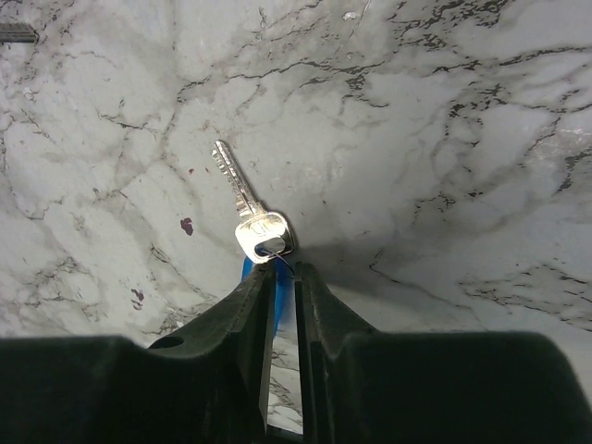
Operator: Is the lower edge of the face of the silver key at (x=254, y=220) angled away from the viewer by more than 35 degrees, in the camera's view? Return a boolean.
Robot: false
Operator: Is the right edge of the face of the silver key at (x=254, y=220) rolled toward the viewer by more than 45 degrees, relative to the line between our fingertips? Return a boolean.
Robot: false
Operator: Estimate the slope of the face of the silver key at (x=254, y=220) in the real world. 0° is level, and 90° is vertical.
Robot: 8 degrees
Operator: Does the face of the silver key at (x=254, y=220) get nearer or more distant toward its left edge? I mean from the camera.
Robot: more distant
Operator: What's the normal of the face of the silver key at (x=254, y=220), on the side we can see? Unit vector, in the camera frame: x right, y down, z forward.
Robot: [-0.39, 0.34, -0.86]
